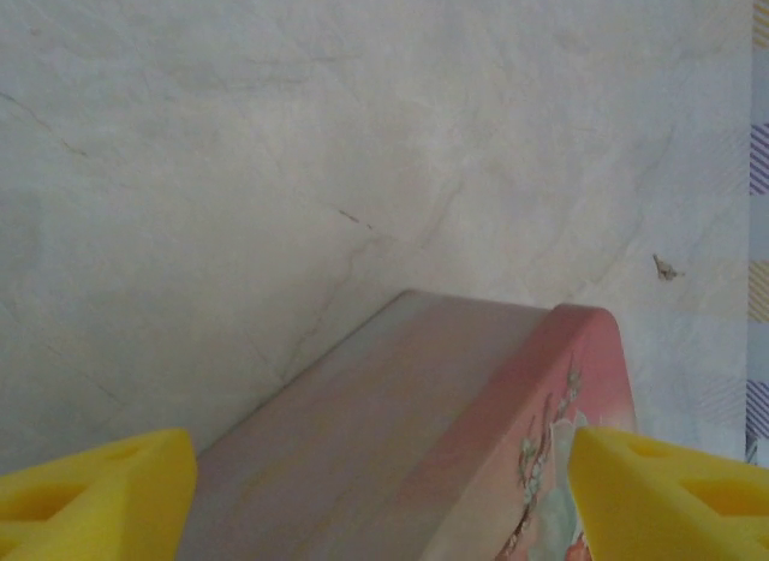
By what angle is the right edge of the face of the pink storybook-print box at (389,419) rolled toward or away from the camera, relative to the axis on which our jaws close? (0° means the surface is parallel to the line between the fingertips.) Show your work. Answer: Normal (right, down, forward): x=-0.35, y=-0.86, z=-0.37
Line between the fingertips: x=1.00, y=-0.01, z=0.01
Result: Toward by 20 deg.
